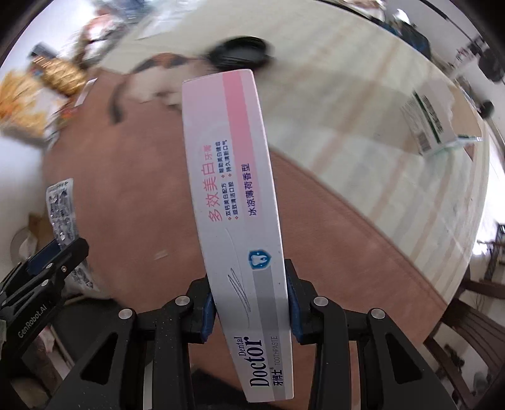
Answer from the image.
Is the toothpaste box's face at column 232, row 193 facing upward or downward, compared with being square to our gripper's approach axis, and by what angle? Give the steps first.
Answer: Normal (right, down, forward): x=0.00, y=0.11, z=-0.99
Fingers: x=-0.01, y=-0.21, z=0.98
Result: 6° up
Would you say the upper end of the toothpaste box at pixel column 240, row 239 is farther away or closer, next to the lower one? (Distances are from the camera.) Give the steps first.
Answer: Ends: upper column 215, row 73; lower column 273, row 402
Axis, lower to upper (right, down, forward): x=-0.16, y=-0.98, z=-0.08
Result: closer
